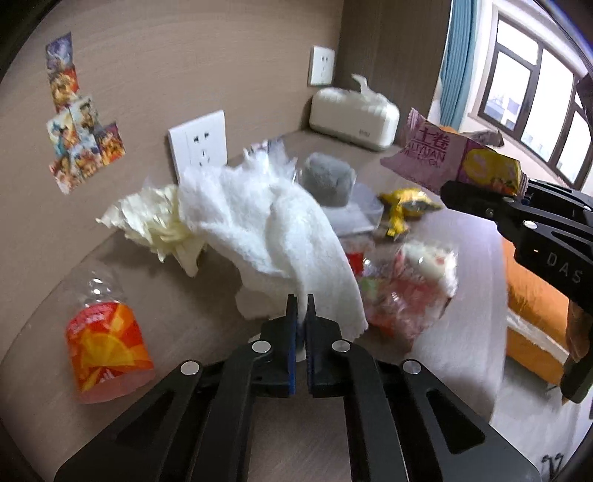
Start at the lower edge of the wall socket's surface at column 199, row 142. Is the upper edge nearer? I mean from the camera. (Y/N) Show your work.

Normal (right, down, forward): (0.83, 0.43, -0.34)
Result: Y

